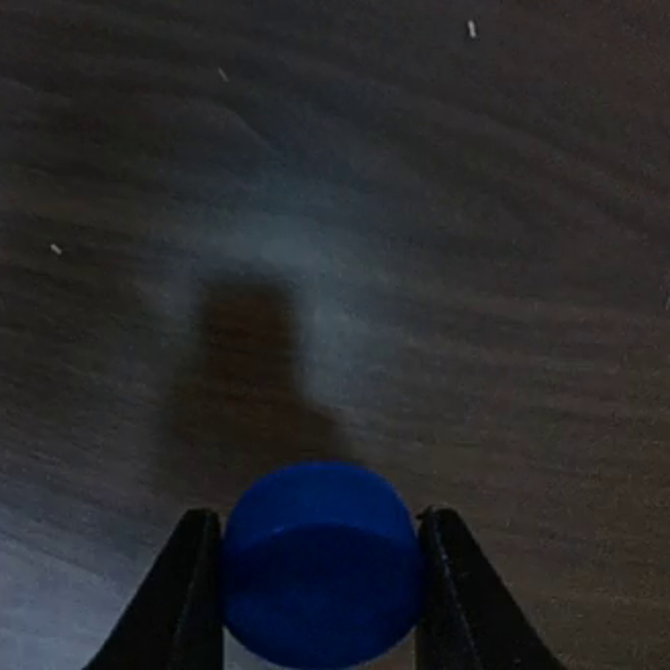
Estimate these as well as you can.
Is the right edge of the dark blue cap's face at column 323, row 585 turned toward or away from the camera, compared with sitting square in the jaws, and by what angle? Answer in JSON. {"direction": "away", "degrees": 2}
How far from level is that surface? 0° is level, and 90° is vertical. 13 degrees
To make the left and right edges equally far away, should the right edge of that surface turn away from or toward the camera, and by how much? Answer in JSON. {"turn": "toward", "degrees": 3}
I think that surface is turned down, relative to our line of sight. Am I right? yes
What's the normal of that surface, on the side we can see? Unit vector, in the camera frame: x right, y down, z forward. x=0.05, y=0.26, z=-0.96
